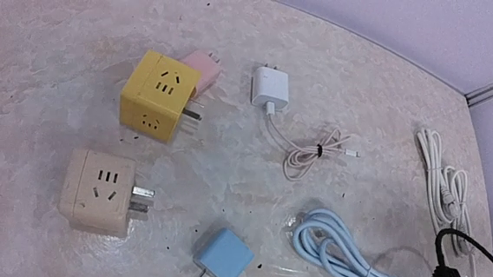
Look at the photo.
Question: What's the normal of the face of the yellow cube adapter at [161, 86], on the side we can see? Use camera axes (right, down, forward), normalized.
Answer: x=0.38, y=-0.36, z=-0.85

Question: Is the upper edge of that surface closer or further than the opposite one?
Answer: Further

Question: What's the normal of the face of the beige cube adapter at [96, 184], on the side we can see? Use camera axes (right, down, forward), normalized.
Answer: x=0.40, y=-0.37, z=-0.84

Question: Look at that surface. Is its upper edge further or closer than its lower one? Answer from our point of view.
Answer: Further

